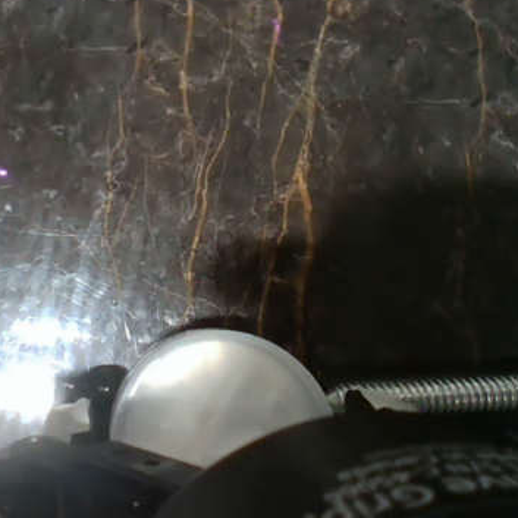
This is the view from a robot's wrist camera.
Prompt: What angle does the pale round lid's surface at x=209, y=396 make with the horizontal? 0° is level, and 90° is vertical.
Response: 6°

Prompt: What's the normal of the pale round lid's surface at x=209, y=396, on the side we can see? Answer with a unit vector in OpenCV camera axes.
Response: x=0.14, y=-0.01, z=-0.99

